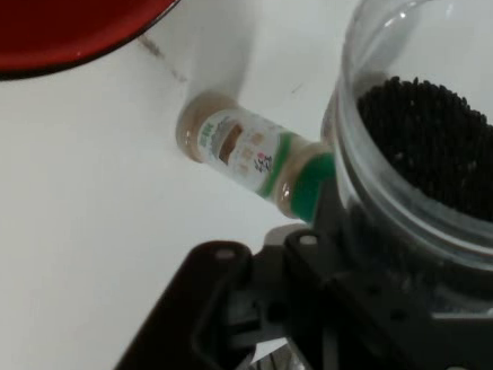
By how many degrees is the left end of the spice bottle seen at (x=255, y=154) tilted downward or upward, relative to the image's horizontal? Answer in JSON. {"direction": "up", "degrees": 31}
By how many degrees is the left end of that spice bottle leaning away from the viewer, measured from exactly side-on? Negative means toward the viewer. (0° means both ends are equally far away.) 38
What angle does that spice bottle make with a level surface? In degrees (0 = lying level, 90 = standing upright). 88°.
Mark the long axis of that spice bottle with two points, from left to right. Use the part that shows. (x=183, y=111) and (x=326, y=196)
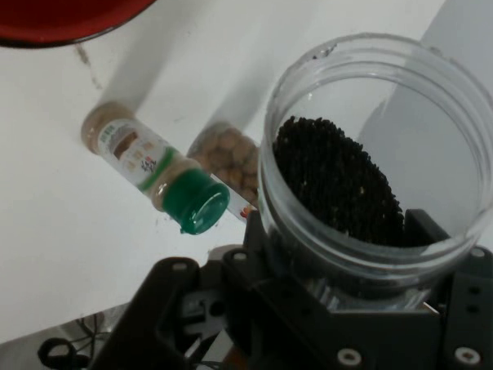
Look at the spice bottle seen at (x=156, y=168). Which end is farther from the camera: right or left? The left end.
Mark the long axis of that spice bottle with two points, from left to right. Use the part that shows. (x=90, y=113) and (x=217, y=220)
